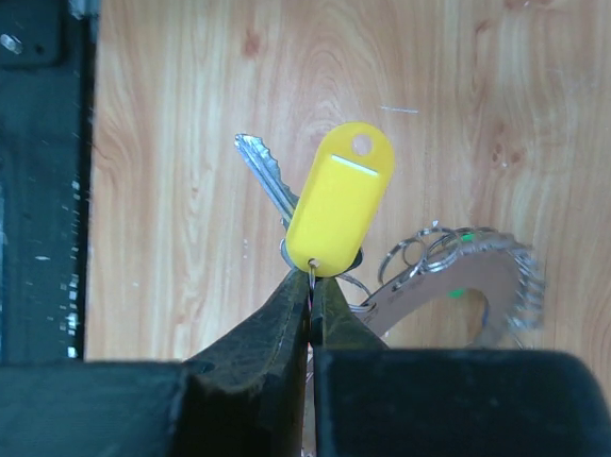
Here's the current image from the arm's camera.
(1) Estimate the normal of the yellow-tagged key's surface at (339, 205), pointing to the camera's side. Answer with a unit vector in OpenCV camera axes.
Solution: x=-0.17, y=0.32, z=-0.93
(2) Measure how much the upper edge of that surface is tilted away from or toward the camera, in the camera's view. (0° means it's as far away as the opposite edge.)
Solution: 16 degrees toward
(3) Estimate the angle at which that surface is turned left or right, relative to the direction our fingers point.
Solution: 7 degrees left
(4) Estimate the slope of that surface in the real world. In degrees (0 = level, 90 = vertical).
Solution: 19 degrees
